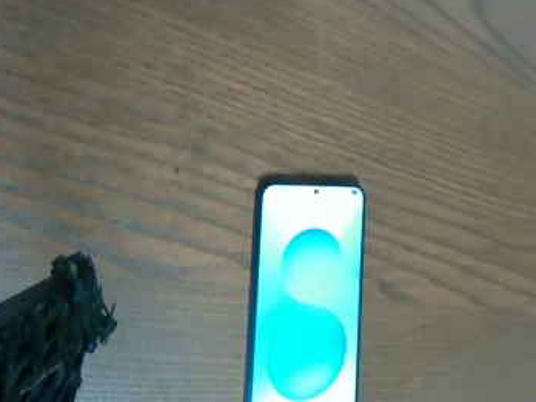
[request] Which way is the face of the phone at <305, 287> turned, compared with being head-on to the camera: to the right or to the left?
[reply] to the right
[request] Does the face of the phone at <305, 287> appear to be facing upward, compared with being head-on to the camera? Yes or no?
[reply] no
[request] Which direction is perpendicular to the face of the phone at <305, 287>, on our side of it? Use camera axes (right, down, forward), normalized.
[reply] [0.37, 0.08, -0.92]
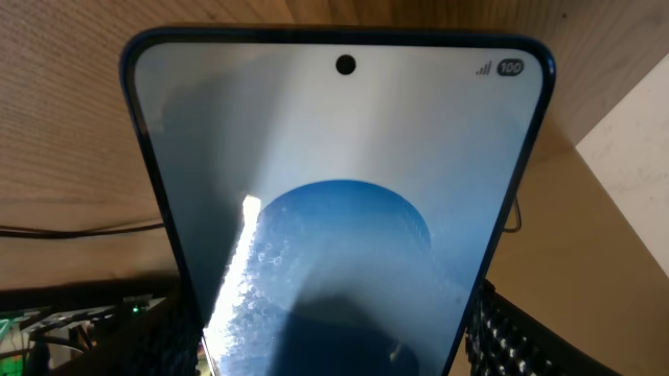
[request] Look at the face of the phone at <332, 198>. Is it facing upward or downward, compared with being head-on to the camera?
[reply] downward
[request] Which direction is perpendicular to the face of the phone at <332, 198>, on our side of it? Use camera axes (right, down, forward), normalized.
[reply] [0.01, 0.45, -0.89]
